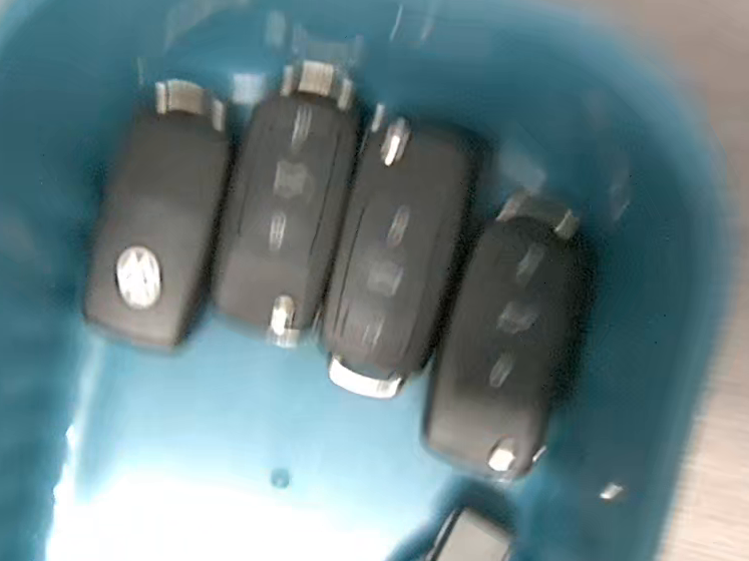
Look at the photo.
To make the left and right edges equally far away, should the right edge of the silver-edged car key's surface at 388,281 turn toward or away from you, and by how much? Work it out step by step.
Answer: Normal (right, down, forward): (-0.15, 0.00, -0.99)
Result: Turn it 7° away from me
